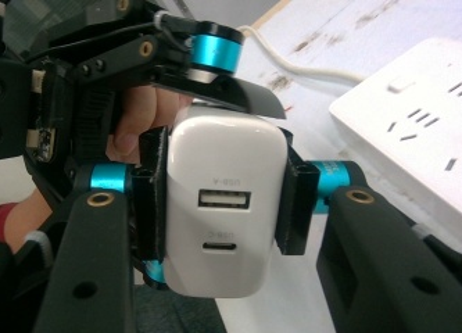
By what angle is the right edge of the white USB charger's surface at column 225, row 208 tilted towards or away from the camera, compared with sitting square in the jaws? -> Towards by 2°
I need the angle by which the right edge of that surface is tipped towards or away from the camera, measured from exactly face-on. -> Away by 5°
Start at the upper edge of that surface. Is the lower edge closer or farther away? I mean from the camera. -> Farther away
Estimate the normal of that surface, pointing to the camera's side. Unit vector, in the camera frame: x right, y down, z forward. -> x=0.10, y=0.24, z=-0.97
